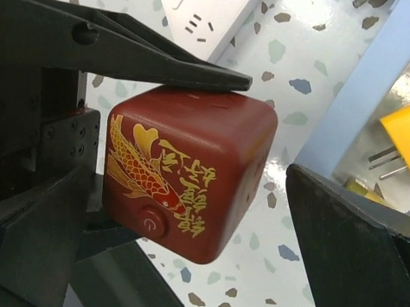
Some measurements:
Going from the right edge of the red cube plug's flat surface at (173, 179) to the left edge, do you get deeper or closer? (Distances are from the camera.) deeper
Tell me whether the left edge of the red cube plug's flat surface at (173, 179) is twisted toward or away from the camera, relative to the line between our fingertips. away from the camera
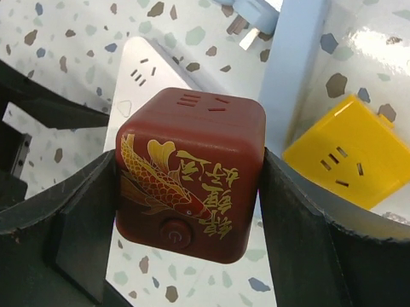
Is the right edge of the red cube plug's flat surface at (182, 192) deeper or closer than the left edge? closer
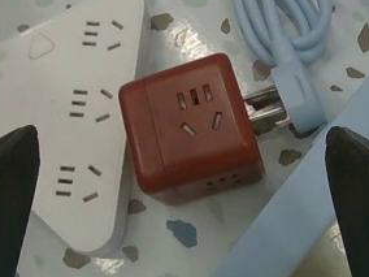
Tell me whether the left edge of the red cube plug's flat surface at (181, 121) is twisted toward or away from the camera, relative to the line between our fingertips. away from the camera
